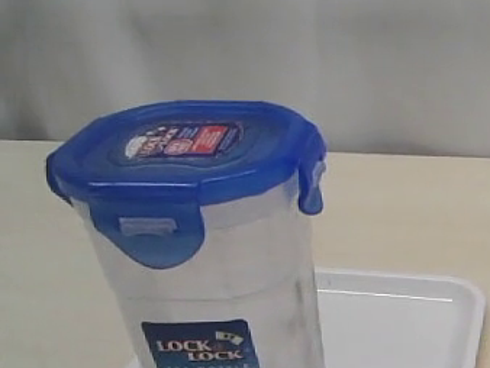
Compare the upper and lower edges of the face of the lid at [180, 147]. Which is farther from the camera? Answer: Upper.
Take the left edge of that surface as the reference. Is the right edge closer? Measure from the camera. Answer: Yes.
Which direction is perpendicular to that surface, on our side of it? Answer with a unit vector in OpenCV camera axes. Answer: x=-0.16, y=-0.90, z=-0.40
